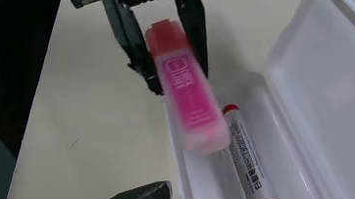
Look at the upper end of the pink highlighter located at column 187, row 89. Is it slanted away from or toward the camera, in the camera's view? away
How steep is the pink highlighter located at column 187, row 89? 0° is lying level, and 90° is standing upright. 10°
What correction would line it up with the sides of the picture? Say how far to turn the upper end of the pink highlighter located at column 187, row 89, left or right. turn it 25° right
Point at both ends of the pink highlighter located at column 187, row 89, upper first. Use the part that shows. column 156, row 23 and column 216, row 151
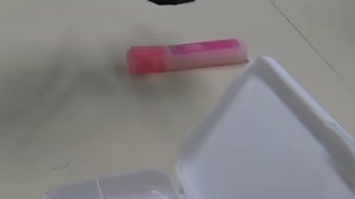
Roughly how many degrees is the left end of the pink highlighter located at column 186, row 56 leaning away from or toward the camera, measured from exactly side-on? 18° toward
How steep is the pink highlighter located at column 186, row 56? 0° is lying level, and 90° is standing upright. 3°
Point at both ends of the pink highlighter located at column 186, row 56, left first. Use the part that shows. column 127, row 61 and column 247, row 51
